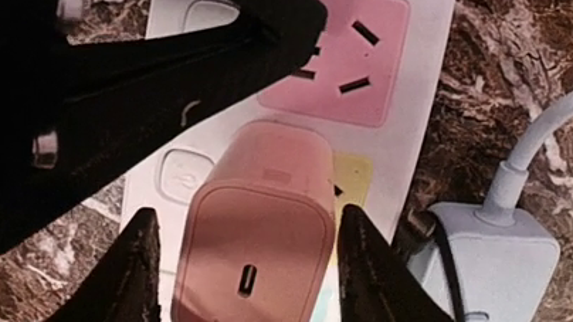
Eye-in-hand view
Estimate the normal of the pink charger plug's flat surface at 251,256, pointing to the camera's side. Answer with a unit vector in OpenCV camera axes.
[-0.10, 0.32, -0.94]

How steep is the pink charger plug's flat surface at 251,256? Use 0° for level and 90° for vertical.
3 degrees

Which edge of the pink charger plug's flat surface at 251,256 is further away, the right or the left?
left

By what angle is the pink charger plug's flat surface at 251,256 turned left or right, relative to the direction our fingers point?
11 degrees left

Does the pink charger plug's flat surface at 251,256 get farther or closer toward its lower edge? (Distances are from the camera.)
farther

